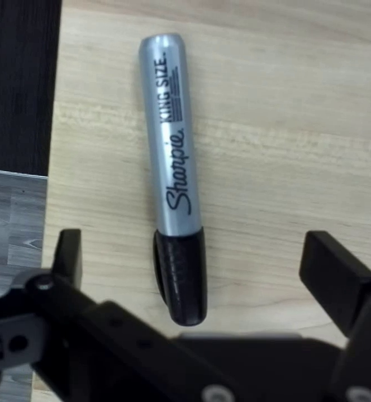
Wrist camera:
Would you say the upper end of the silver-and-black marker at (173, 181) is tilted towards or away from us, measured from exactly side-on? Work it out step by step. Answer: Ends: upper (161, 34); lower (185, 325)
Axis, lower to upper (right, down, forward): x=-0.07, y=-0.96, z=-0.27
Result: Towards.
